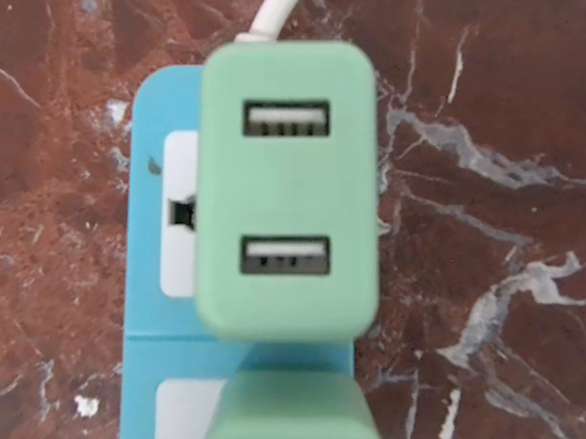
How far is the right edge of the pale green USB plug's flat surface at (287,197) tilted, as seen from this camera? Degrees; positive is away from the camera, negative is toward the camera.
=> -3
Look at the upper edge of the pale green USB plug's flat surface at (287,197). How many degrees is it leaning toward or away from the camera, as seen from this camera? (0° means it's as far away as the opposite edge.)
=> 6° away.
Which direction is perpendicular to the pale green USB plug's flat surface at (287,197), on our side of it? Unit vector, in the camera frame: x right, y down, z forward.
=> x=-0.04, y=-0.06, z=-1.00
